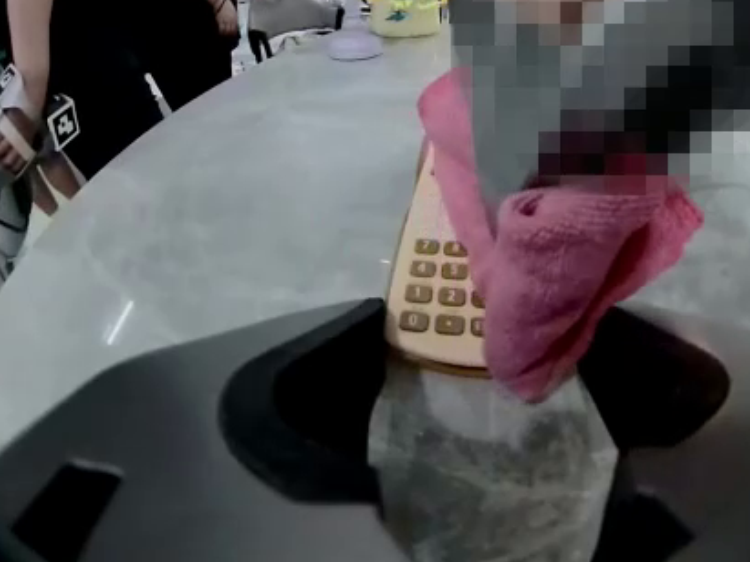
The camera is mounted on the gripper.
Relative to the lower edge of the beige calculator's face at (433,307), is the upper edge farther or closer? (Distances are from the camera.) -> Farther
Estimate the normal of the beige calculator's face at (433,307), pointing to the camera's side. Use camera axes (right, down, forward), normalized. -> [-0.18, -0.46, -0.87]
